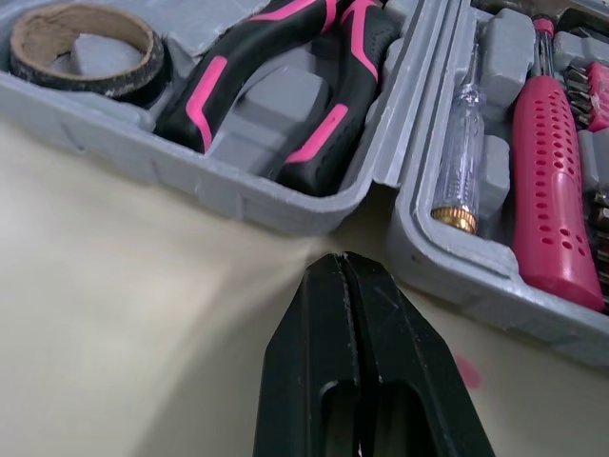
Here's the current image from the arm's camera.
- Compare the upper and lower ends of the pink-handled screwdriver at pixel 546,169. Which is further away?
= upper
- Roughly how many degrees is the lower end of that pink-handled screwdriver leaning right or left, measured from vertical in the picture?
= 4 deg right
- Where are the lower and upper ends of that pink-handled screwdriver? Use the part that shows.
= 555,309 and 537,20
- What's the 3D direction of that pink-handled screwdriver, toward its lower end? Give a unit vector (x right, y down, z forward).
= (-0.32, 0.77, -0.56)
